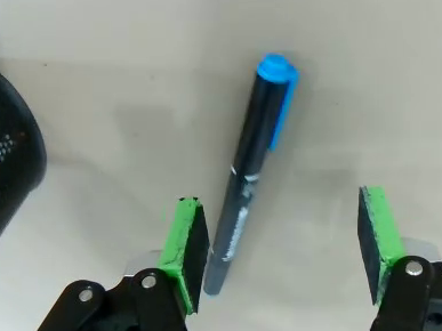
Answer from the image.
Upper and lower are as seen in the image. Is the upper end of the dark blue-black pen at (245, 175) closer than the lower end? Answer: Yes.
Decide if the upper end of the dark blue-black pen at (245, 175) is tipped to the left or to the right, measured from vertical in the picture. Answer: Right.
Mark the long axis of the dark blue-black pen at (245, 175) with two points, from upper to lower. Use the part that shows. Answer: (283, 56) and (208, 294)
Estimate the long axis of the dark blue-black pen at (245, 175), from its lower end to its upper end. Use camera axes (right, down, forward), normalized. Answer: (0.19, -0.74, -0.65)
